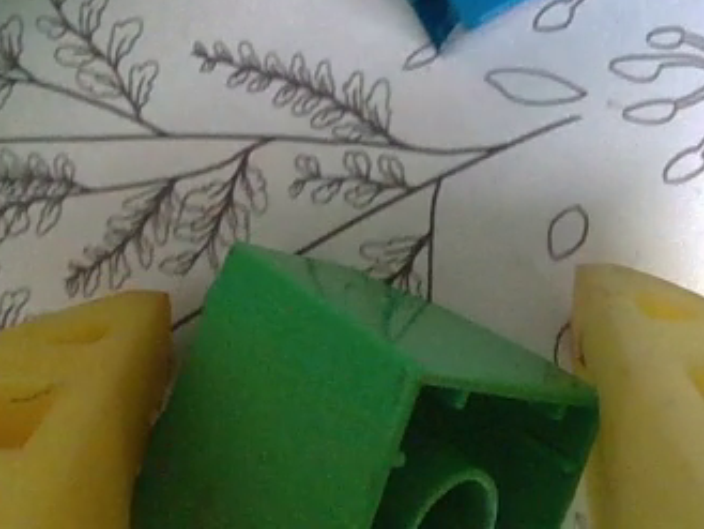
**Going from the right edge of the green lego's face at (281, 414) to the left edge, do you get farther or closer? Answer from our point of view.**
farther

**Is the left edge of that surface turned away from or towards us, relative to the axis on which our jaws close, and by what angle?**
39 deg away from us

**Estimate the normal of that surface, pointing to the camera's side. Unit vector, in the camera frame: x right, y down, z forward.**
[-0.64, -0.10, -0.76]

